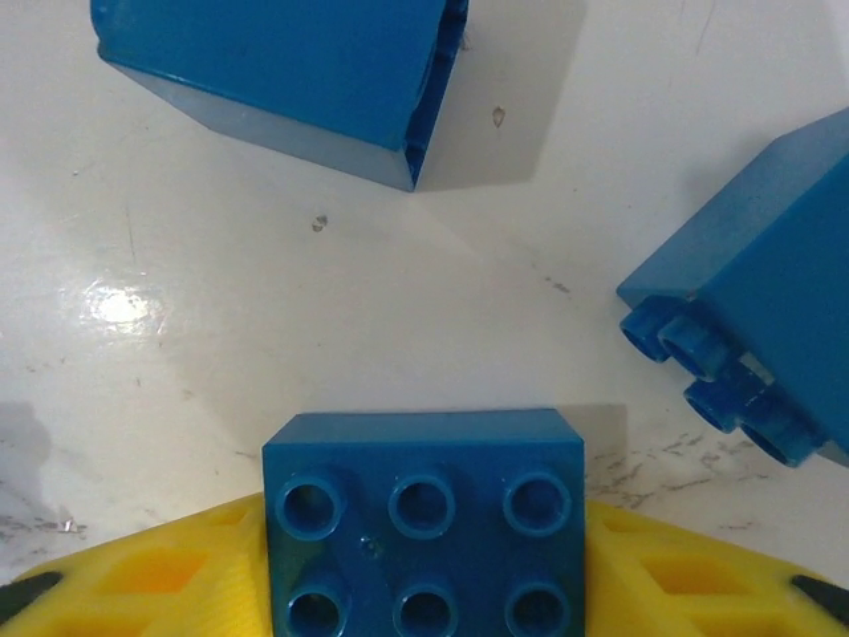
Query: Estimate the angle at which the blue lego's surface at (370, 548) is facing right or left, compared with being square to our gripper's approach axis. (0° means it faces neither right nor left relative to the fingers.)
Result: left by 3°
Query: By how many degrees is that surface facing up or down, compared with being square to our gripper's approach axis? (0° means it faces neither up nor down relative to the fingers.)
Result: up by 24°
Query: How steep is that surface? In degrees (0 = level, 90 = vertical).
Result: 4°
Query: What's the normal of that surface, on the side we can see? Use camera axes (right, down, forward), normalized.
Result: [-0.06, 0.00, -1.00]
